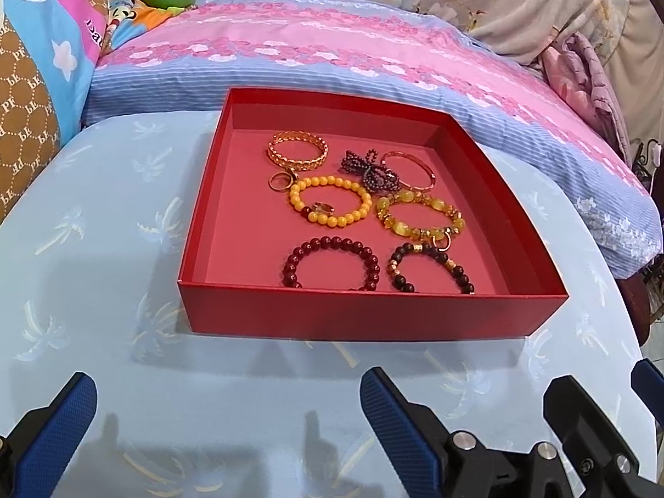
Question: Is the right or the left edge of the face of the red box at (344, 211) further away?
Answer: The right edge

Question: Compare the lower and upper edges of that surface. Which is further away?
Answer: The upper edge

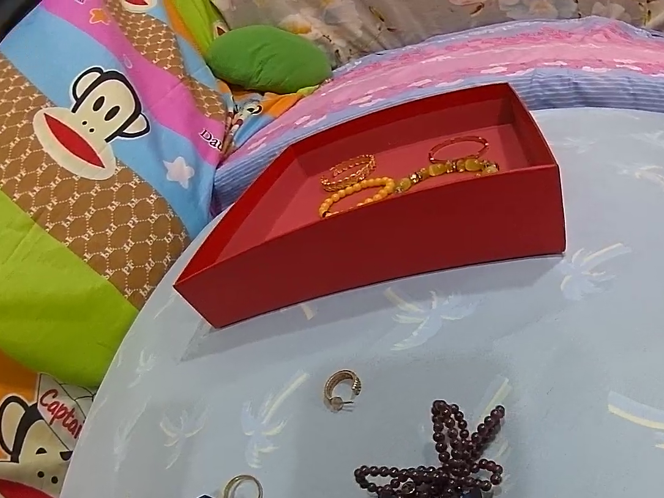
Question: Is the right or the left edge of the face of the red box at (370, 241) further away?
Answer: The left edge

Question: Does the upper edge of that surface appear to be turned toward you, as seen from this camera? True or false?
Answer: True

